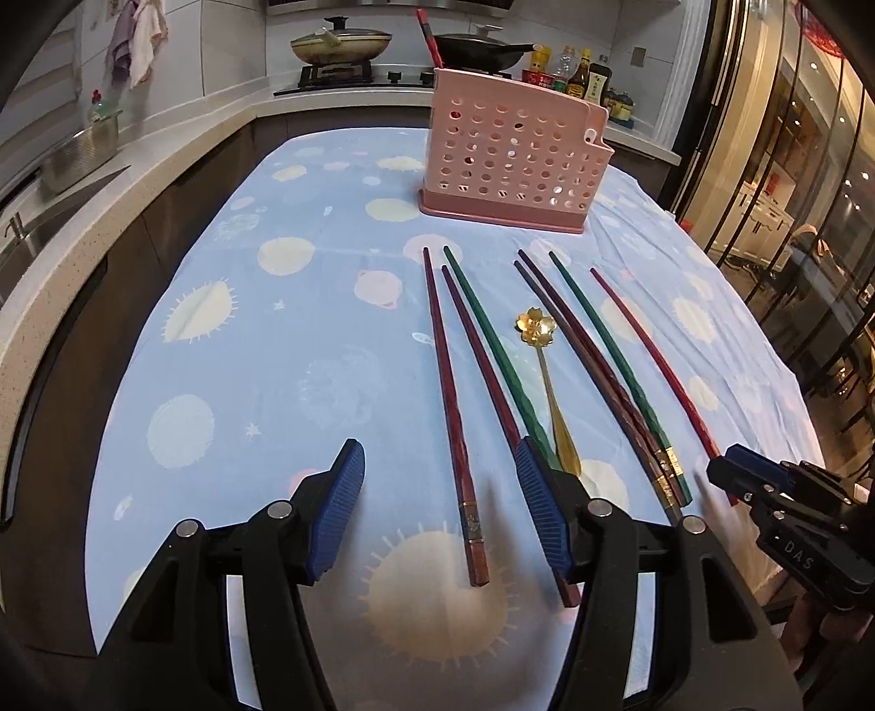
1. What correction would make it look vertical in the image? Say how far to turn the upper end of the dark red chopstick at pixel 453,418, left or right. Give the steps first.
Ends: upper 425,248; lower 480,586
Result: turn it right by 9 degrees
